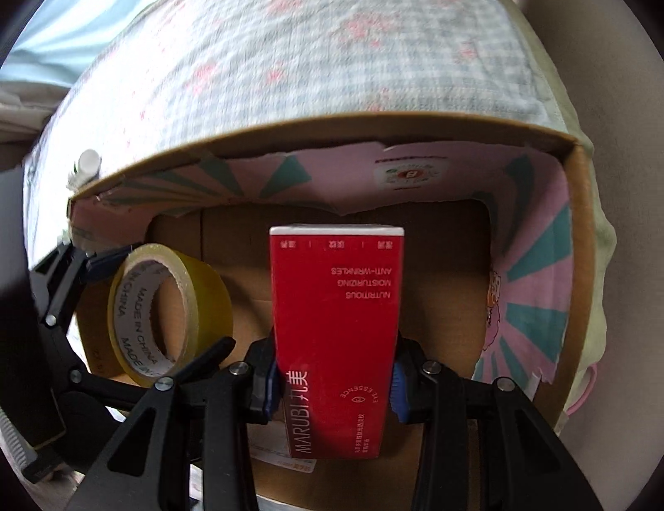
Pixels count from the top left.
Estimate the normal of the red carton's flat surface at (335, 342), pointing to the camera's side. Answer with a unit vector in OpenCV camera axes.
(0.00, 0.13, -0.99)
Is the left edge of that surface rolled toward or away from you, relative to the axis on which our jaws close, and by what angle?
0 degrees
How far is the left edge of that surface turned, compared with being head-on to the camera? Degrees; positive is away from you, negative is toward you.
-1
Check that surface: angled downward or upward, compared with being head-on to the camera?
down
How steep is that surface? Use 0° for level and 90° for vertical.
16 degrees
